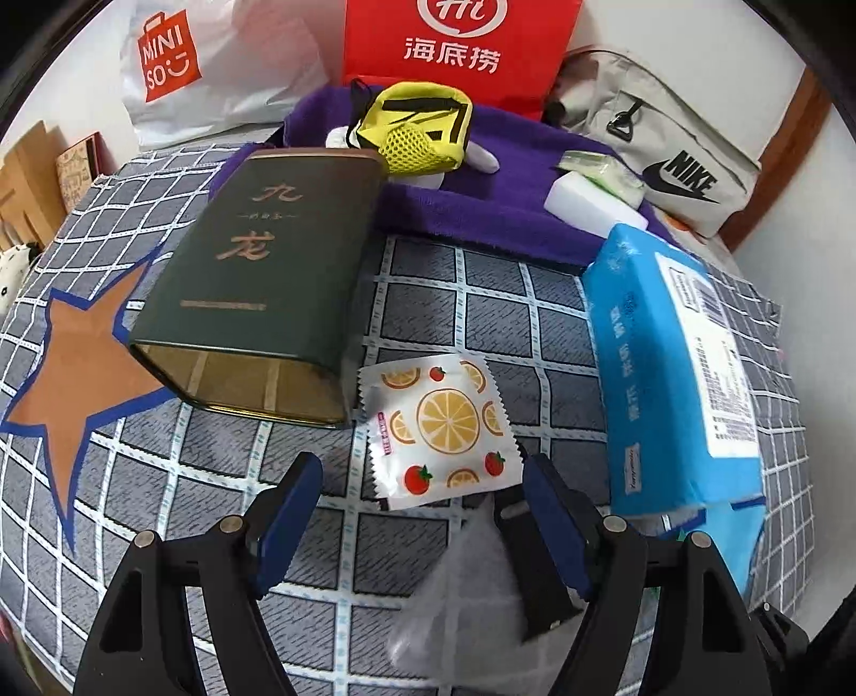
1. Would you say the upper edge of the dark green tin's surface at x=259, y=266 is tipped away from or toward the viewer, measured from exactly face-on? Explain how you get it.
Normal (right, down, forward): x=0.17, y=-0.50, z=-0.85
Result: away
